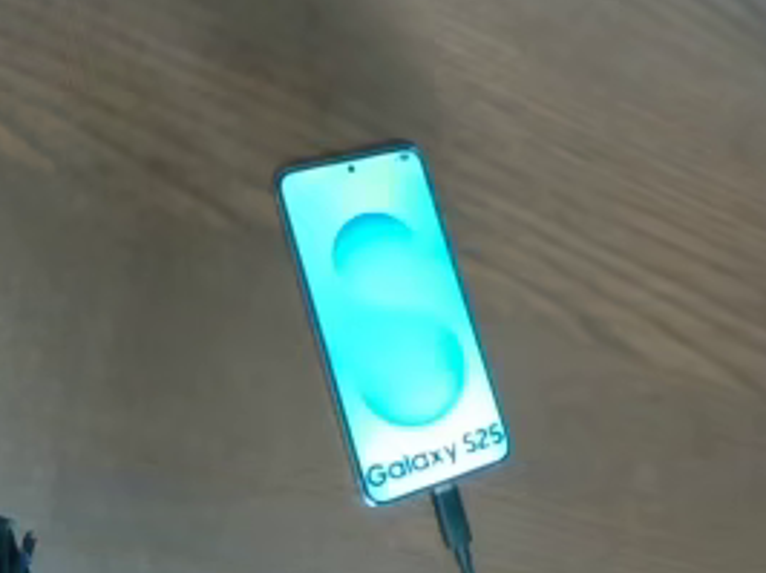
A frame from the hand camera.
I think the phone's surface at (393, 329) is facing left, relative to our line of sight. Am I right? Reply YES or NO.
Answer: NO
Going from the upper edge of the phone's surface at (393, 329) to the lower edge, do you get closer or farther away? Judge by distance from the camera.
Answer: closer
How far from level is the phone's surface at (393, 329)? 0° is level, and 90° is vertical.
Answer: 3°
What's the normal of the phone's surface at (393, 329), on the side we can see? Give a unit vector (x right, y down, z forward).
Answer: (0.29, -0.19, -0.94)
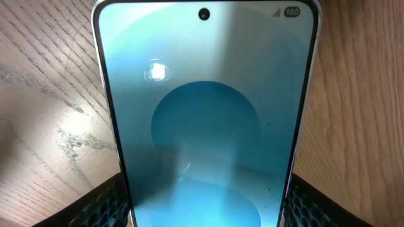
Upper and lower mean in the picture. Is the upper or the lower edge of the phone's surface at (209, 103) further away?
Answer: the lower edge
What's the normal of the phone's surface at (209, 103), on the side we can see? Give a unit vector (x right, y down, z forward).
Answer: (-0.04, 0.37, -0.93)
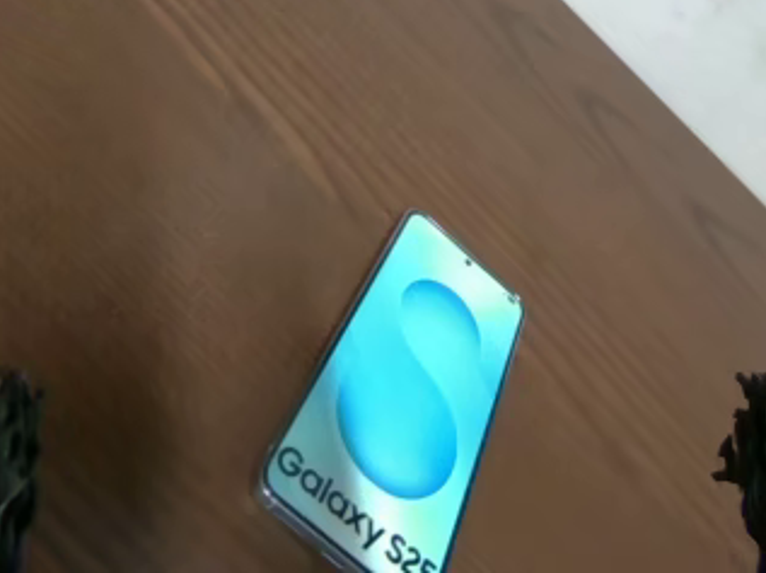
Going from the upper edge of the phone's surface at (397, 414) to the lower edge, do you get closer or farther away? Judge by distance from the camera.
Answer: closer
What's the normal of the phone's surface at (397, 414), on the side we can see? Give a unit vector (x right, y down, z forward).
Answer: (0.57, -0.45, -0.69)
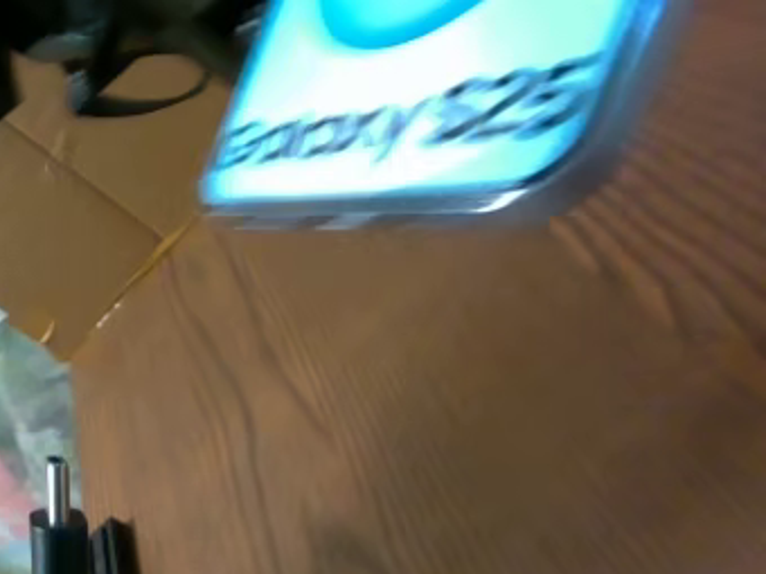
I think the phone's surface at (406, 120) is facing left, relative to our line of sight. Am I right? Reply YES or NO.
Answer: YES
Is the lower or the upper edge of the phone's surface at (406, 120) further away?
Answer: the upper edge
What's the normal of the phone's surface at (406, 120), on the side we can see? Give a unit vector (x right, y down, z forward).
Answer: (-0.58, -0.38, -0.72)
